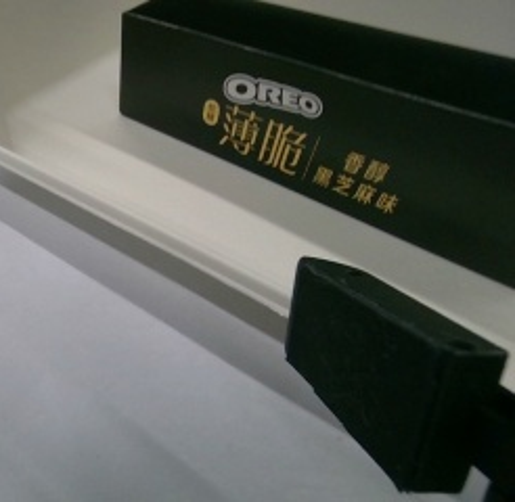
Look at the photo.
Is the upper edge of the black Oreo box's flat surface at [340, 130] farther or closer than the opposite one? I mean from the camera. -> closer
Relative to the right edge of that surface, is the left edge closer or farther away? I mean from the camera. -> farther away
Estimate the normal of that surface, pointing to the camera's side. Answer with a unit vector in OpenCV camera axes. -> x=-0.46, y=0.53, z=-0.71
